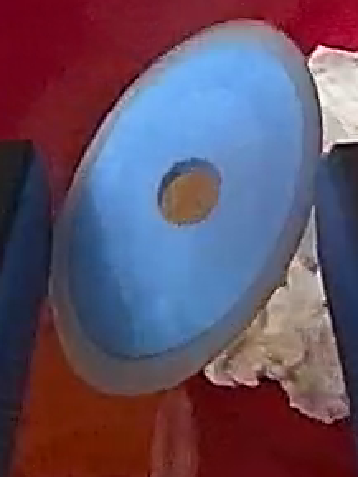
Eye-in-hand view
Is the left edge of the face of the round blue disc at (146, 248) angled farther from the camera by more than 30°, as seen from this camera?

No

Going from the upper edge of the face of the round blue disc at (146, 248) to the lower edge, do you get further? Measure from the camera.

No

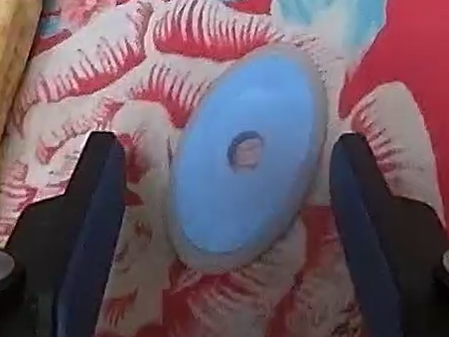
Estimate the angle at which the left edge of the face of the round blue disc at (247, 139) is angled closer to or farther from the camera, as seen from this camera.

7° farther

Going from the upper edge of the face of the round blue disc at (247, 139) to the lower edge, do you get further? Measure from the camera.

No

